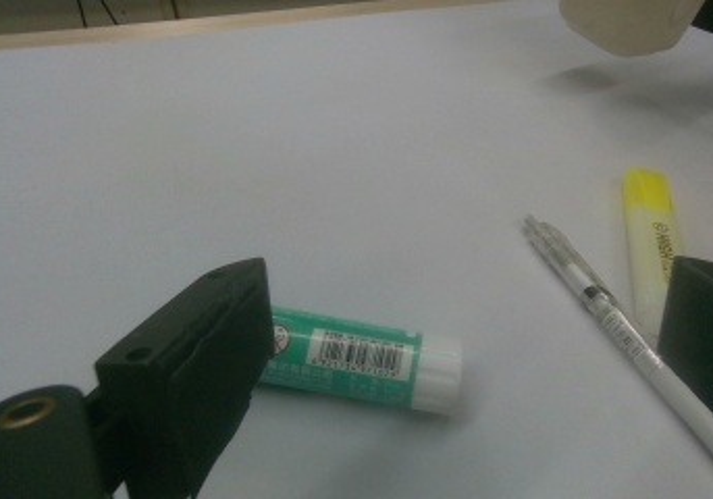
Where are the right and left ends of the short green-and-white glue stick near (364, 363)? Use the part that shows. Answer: (463, 380) and (262, 346)
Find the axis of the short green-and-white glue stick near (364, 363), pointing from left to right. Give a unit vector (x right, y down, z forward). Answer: (0.97, 0.16, -0.16)
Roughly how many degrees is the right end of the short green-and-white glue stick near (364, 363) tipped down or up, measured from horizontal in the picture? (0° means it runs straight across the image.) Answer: Down by 10°.
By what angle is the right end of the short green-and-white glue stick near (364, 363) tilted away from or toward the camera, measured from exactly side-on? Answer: Toward the camera by 6°.
